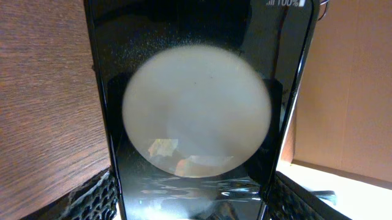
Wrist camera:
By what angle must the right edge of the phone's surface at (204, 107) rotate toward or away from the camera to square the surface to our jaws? Turn it toward the camera by 1 deg
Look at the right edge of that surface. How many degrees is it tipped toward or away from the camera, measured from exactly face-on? Away by 3 deg
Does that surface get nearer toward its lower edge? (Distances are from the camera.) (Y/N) N
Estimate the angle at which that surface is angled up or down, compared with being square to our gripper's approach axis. Up by 4 deg
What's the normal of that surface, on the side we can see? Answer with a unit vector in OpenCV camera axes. [0.01, 0.38, -0.93]
